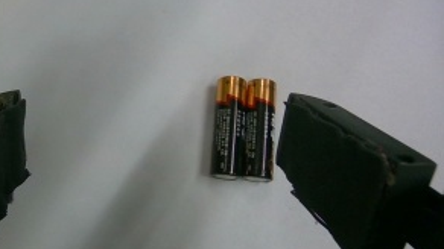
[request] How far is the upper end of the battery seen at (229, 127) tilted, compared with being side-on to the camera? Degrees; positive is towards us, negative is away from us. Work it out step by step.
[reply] Ends: upper (231, 76); lower (228, 179)
Axis, lower to upper (right, down, forward): x=0.04, y=-0.98, z=0.20
Result: -11
